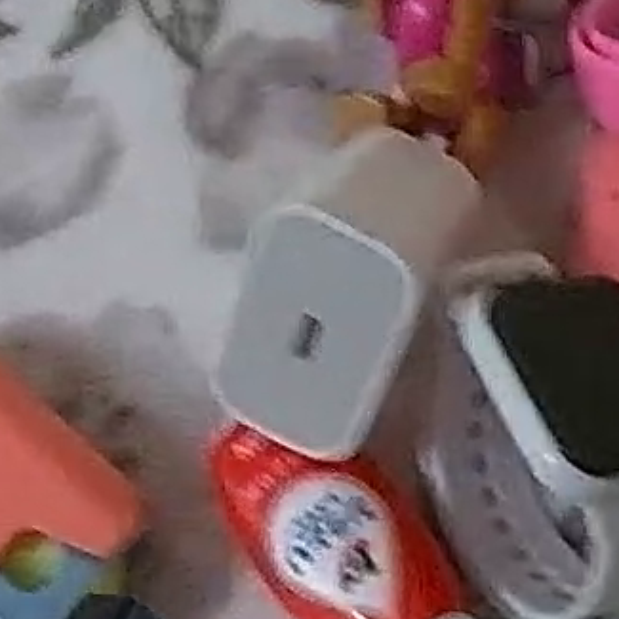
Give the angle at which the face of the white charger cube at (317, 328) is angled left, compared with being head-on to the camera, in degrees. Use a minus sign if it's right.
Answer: 24
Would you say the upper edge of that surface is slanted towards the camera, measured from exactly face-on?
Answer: Yes
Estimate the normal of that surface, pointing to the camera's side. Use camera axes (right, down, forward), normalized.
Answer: x=-0.38, y=0.41, z=-0.83
